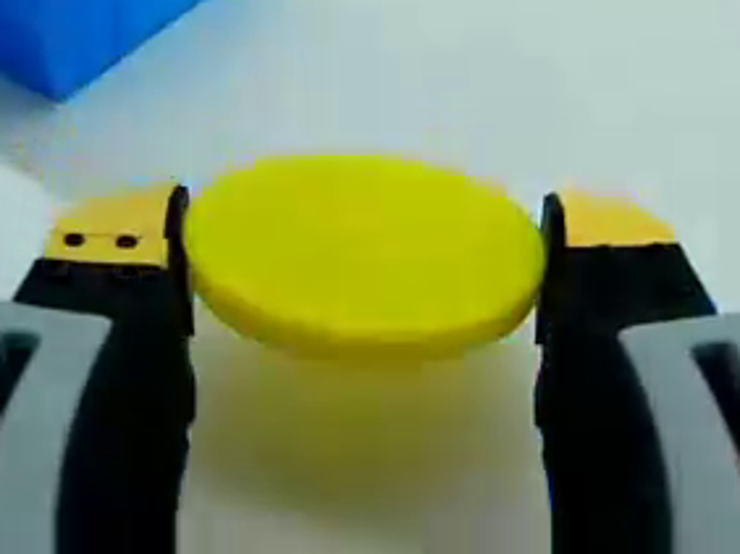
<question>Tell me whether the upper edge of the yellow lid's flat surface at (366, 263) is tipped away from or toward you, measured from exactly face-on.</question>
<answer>Away from me.</answer>
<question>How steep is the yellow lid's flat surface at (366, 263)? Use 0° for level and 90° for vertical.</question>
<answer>10°.</answer>
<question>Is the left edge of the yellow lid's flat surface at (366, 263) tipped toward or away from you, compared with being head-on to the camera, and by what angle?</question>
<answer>Toward me by 5°.</answer>
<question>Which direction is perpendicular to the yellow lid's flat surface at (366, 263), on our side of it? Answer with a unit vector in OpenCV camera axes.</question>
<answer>(0.07, -0.70, -0.71)</answer>
